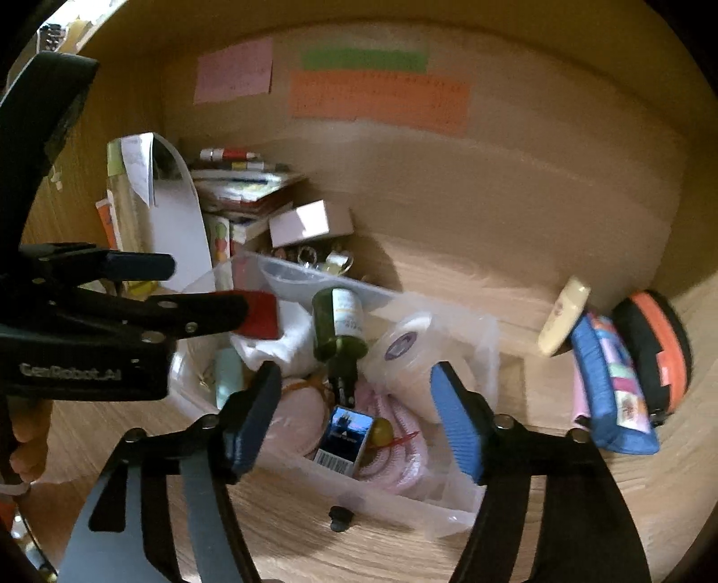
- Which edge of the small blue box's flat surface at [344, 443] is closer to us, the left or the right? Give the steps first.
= Normal (right, down, forward): x=-0.22, y=-0.59, z=-0.78
Result: The right edge
